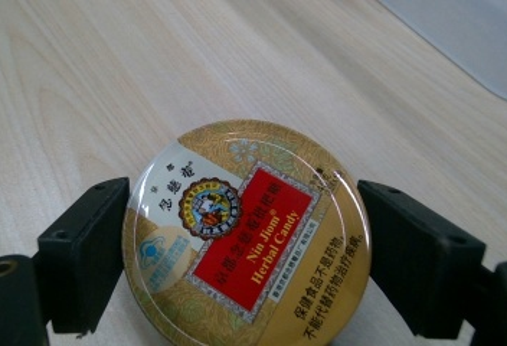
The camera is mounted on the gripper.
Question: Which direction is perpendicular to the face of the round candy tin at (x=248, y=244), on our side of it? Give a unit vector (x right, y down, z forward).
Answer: (0.12, -0.24, -0.96)

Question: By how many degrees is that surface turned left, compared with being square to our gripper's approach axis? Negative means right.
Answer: 2

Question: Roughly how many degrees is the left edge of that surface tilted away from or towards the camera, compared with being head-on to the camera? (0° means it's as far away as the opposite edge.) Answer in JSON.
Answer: {"direction": "towards", "degrees": 6}

